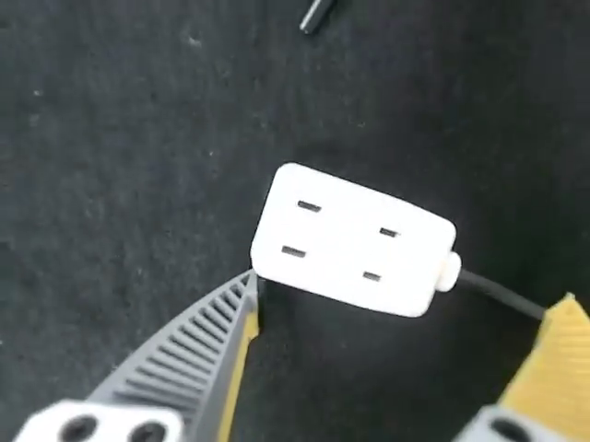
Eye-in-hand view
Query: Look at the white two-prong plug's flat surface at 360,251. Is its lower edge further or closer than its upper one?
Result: Further.
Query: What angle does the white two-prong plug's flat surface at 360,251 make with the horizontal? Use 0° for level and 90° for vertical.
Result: 1 deg.
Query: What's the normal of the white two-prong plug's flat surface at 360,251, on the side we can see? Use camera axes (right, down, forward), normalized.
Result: [0.07, 0.16, -0.98]
